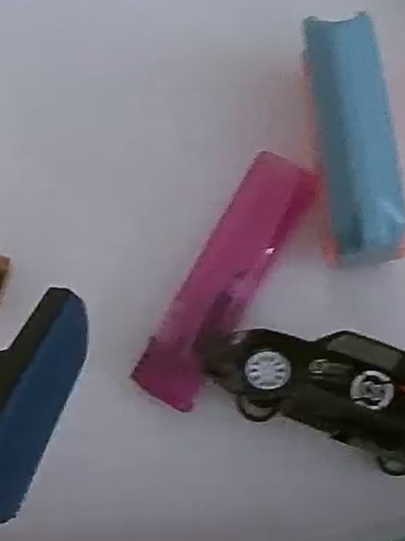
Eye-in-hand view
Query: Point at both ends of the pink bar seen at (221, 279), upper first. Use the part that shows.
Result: (293, 163) and (148, 393)
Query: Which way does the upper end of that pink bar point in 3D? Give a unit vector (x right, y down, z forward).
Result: [0.53, -0.84, 0.02]
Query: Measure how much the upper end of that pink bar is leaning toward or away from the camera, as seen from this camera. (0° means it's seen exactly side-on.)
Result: 2 degrees away from the camera
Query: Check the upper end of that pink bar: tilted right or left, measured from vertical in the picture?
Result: right
